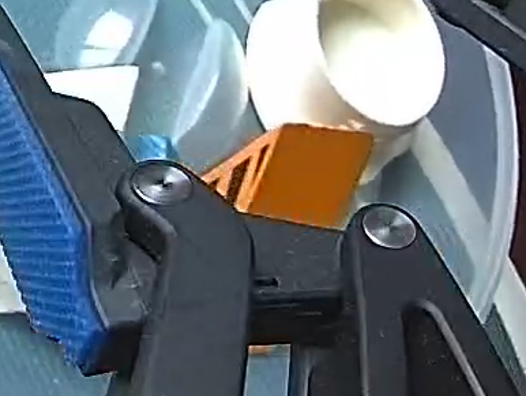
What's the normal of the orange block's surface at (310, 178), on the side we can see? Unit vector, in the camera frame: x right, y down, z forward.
(0.51, 0.35, -0.78)

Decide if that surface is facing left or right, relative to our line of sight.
Right

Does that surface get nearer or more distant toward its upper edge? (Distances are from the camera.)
Nearer

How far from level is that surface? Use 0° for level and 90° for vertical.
39 degrees

